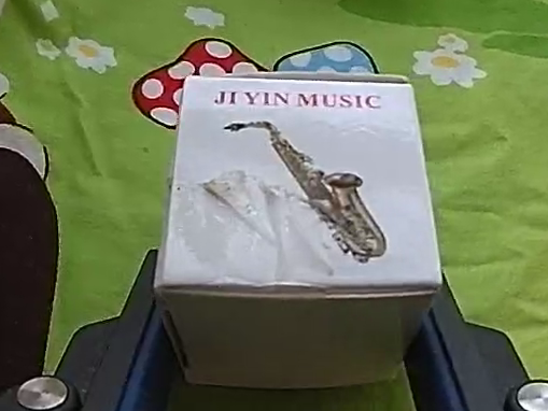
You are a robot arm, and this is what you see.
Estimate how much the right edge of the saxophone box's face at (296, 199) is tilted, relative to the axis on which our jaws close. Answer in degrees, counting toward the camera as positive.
-2
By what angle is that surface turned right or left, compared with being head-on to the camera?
4° right
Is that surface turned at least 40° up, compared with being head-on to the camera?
No
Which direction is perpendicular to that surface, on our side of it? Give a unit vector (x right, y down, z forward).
[0.02, -0.52, -0.86]
